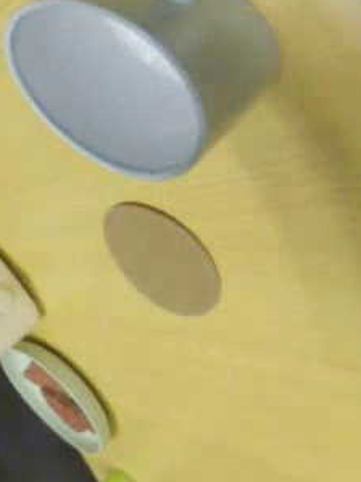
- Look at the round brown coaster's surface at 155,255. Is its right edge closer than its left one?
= Yep
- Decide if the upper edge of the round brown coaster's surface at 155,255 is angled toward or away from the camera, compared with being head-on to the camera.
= Toward
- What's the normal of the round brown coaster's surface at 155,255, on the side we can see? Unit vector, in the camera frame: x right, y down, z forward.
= (-0.51, 0.55, -0.66)
